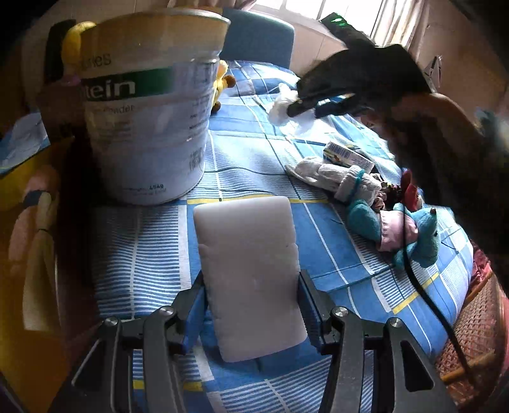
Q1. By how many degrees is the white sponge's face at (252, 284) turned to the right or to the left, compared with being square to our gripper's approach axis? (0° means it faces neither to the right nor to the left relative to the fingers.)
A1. 12° right.

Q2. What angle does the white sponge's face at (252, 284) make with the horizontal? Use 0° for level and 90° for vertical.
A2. 32°.

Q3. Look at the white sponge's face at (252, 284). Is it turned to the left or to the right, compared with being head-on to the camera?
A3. Right.

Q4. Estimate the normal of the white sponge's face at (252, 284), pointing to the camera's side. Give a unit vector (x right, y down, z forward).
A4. x=0.22, y=-0.18, z=-0.96

